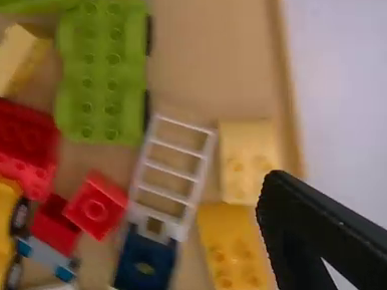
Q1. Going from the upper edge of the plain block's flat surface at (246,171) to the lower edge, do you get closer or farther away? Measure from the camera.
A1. farther away

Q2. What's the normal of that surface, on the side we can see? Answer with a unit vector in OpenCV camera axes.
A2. [0.01, 0.26, -0.97]

